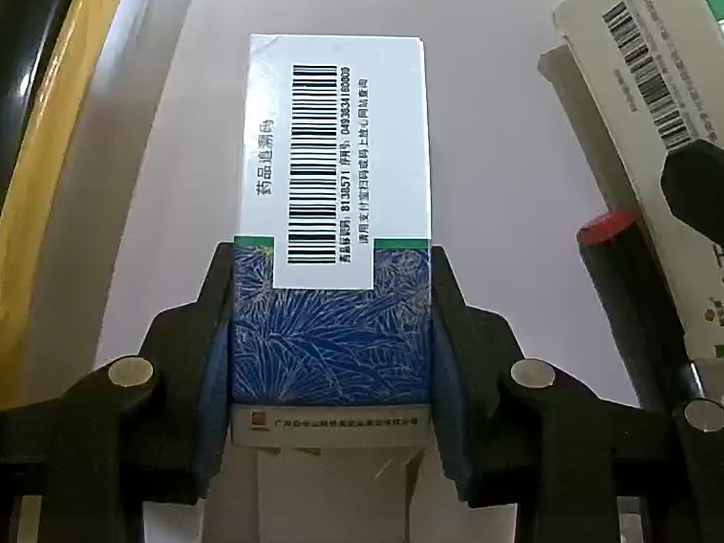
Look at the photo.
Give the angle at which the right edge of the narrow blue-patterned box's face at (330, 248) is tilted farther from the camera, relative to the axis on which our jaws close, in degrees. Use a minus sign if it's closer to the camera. 2
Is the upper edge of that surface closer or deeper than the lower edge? Deeper.
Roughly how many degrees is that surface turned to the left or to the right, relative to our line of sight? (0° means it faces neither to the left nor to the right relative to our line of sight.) To the right by 3°.
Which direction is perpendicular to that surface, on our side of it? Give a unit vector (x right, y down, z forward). x=0.11, y=-0.12, z=-0.99
